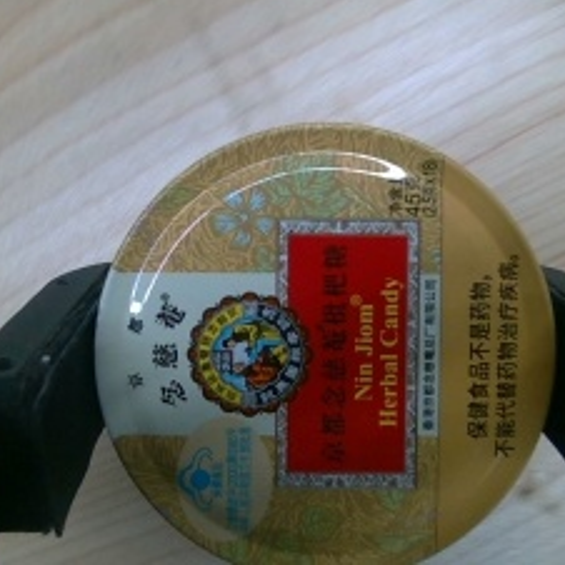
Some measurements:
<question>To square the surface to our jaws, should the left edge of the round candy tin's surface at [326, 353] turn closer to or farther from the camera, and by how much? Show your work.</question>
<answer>Normal (right, down, forward): [0.01, 0.07, -1.00]
Line between the fingertips: [1.00, 0.00, 0.05]
Result: Turn it 2° closer to the camera</answer>
